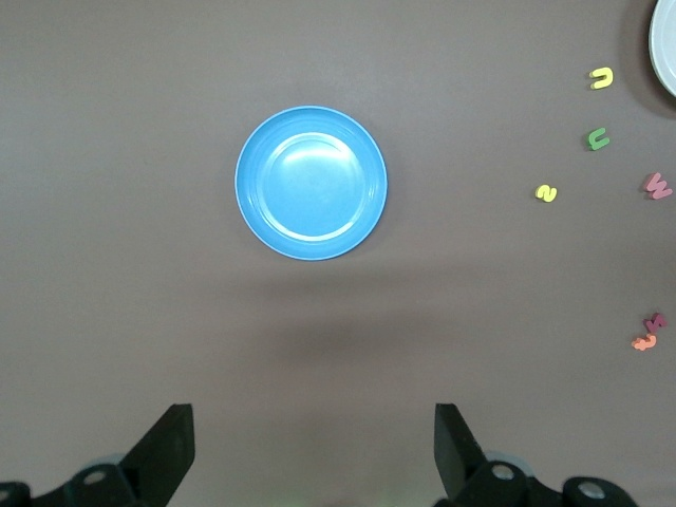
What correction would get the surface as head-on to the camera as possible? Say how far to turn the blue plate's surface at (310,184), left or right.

turn it right by 5 degrees

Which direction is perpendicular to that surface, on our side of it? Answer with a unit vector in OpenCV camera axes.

(-0.02, 0.16, -0.99)

